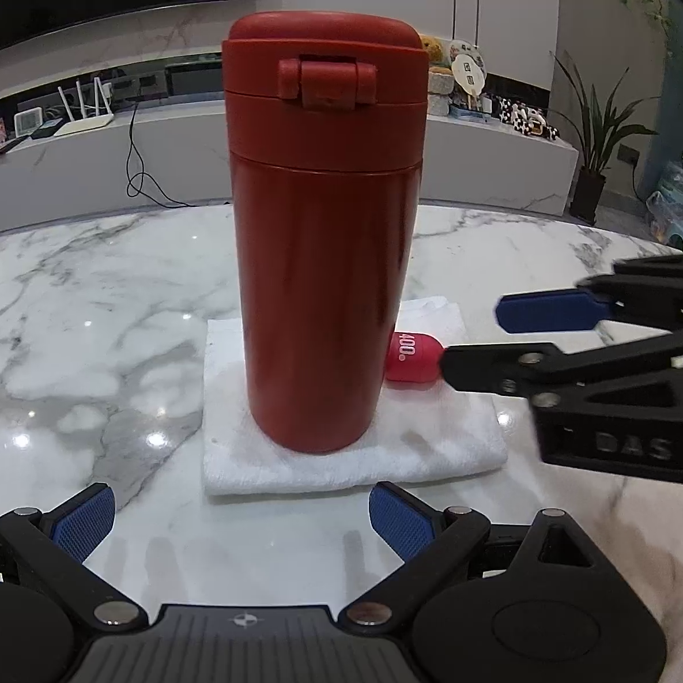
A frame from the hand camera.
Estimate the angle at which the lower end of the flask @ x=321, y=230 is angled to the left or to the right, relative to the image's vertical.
2° left.

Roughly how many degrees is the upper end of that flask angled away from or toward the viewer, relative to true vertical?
0°.

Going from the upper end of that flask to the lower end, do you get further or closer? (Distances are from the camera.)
Further.

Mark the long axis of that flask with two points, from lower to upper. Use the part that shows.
x=307, y=453 and x=320, y=11

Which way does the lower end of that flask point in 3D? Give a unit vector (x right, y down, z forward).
(-0.09, 0.74, 0.66)

